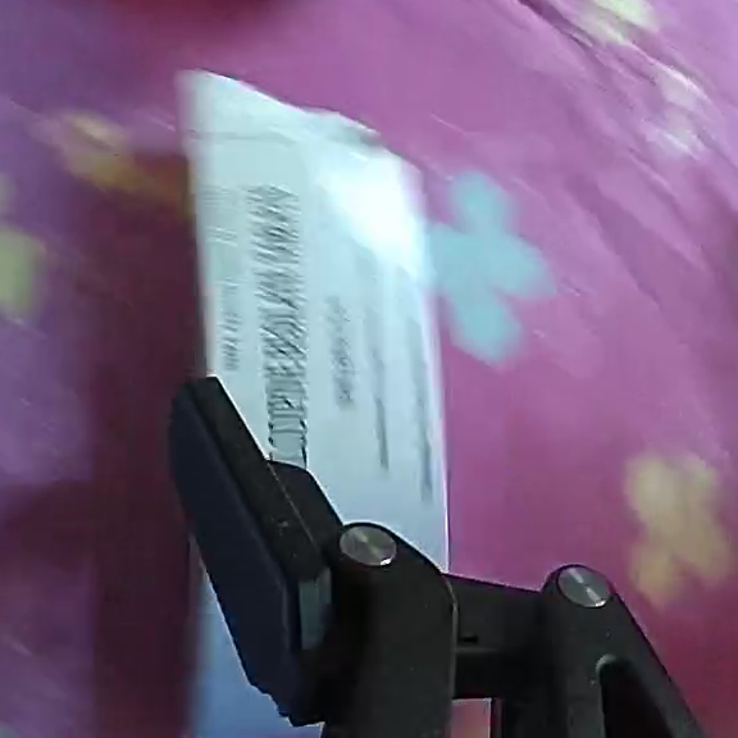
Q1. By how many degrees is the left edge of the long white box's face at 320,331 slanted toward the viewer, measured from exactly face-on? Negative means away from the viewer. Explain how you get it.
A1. Normal (right, down, forward): (0.45, -0.20, -0.87)
Result: 24

